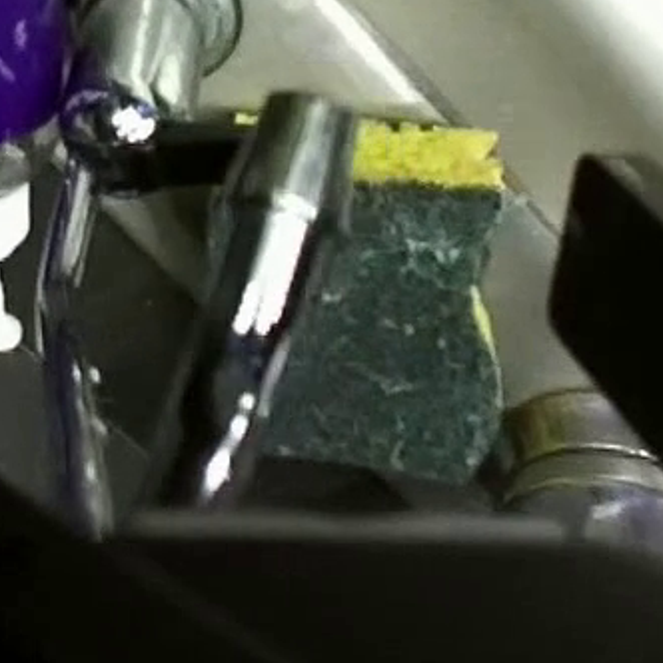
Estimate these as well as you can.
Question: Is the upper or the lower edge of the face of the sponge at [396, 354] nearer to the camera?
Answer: upper

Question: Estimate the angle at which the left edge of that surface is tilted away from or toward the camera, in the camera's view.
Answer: away by 2 degrees

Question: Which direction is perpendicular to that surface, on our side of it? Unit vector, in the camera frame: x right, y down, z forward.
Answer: x=-0.05, y=0.73, z=-0.68

